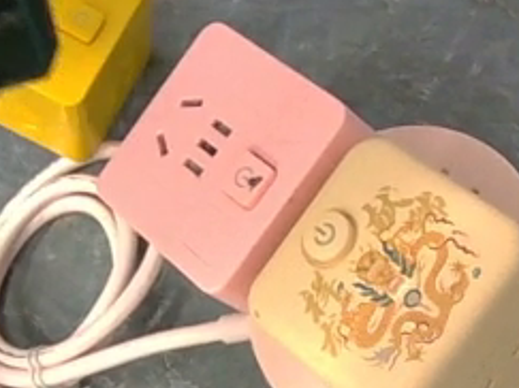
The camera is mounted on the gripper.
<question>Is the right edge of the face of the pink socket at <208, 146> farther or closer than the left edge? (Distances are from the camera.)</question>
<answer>closer</answer>
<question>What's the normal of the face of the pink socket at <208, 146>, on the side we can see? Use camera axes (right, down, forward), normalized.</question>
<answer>x=-0.53, y=-0.37, z=-0.76</answer>
